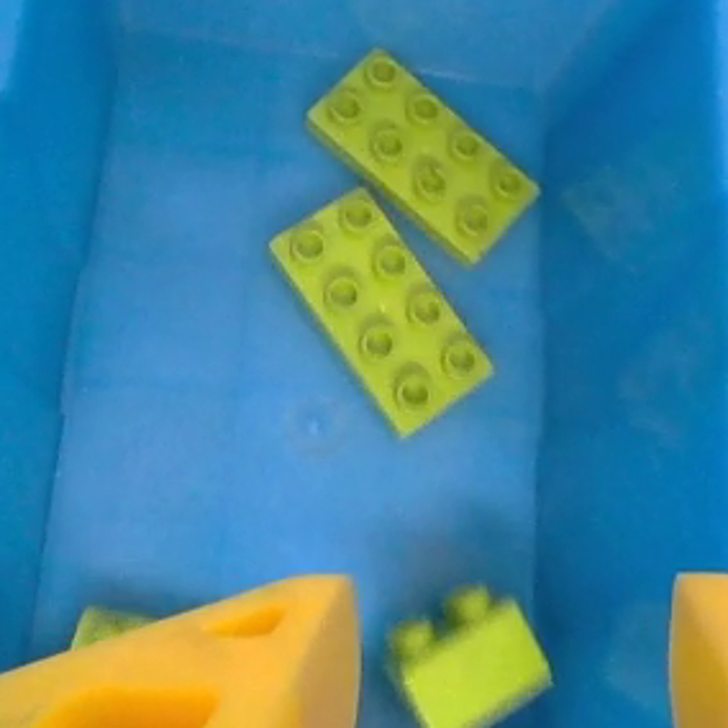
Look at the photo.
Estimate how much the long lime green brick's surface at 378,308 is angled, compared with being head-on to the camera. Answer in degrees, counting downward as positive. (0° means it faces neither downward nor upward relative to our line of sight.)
-16
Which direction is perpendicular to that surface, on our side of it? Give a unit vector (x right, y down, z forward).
[0.09, -0.22, -0.97]
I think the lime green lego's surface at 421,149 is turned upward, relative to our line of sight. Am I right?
yes
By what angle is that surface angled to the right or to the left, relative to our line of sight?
11° right
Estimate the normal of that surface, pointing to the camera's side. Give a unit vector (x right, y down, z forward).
[0.13, -0.13, -0.98]
